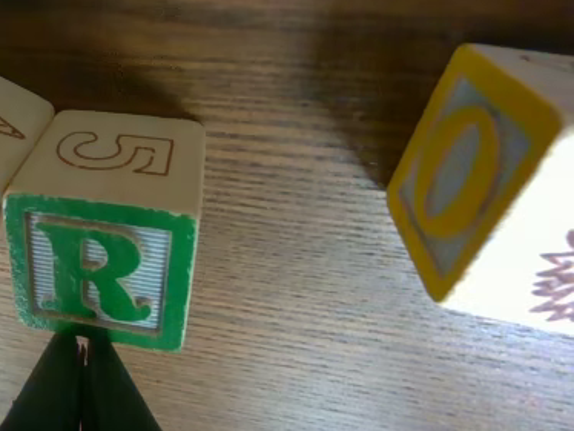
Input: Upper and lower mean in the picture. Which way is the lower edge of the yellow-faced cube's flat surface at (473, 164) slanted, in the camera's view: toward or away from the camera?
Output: Toward the camera
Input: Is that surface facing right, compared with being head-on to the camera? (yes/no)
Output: No
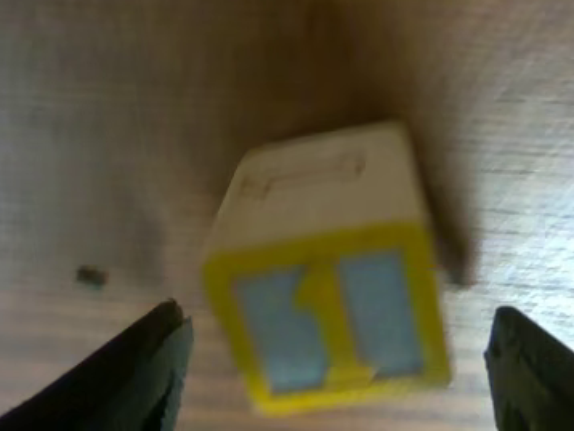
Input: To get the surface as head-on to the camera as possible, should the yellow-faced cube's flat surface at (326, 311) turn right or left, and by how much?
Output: Turn it right by 3 deg
